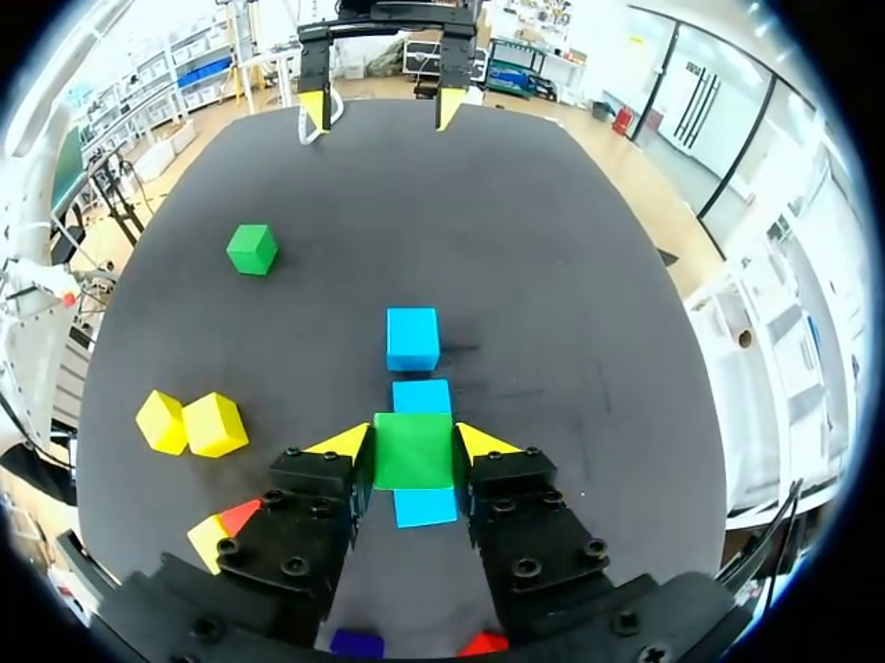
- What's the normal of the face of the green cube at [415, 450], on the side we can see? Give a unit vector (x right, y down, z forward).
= x=0.16, y=-0.43, z=-0.89
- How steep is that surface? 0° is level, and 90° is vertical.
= 3 deg.
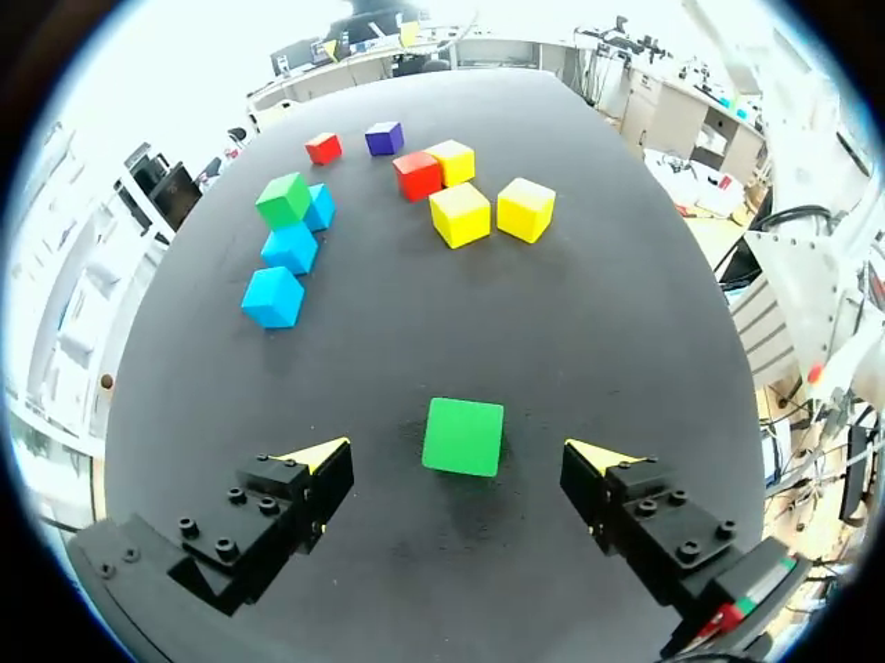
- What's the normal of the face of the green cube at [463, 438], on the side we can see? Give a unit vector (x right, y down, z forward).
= x=-0.13, y=-0.47, z=-0.87
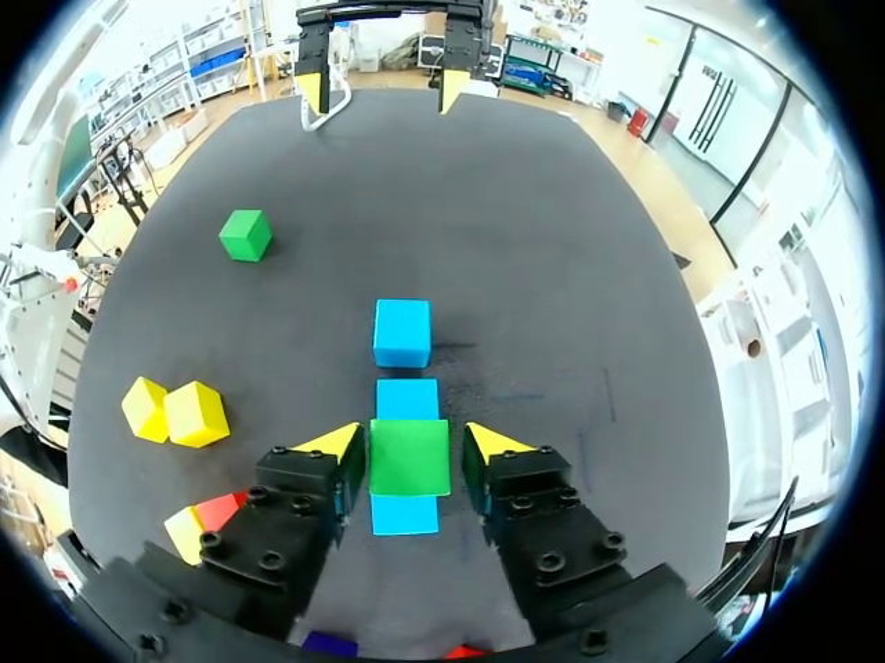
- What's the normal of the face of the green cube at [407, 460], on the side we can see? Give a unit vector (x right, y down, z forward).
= x=0.09, y=-0.29, z=-0.95
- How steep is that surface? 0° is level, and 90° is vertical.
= 10 deg.
